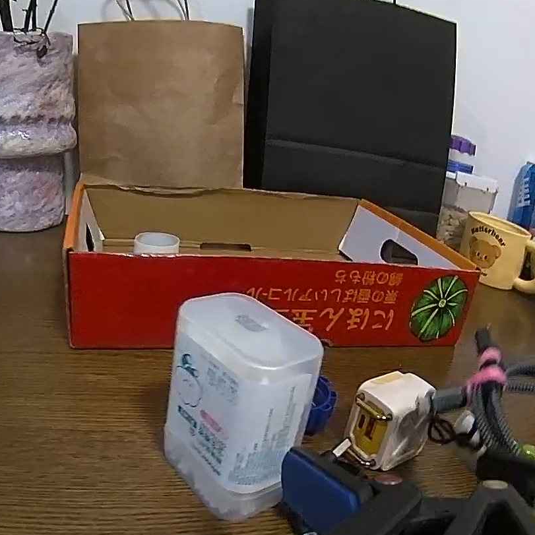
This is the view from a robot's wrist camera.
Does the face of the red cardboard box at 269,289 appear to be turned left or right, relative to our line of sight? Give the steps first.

Normal (right, down, forward): [0.30, 0.42, -0.86]
Result: Right

